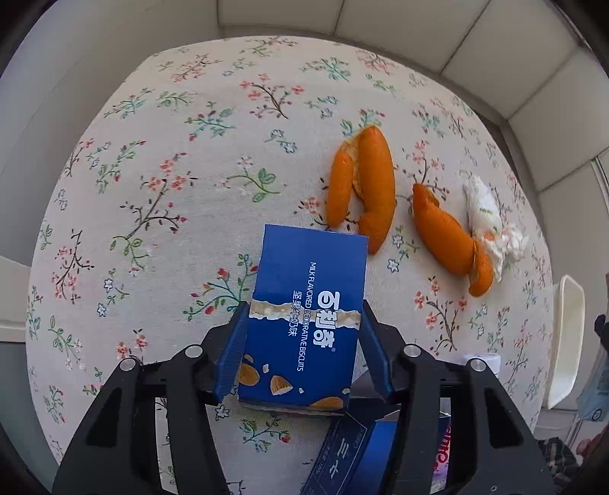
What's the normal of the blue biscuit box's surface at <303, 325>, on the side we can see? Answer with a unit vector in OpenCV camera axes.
x=0.02, y=-0.30, z=-0.95

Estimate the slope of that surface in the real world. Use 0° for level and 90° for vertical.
9 degrees

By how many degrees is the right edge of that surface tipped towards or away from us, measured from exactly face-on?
Away from us by 1 degree

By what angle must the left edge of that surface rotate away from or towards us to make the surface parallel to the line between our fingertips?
0 degrees

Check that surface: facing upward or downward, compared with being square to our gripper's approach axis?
Upward

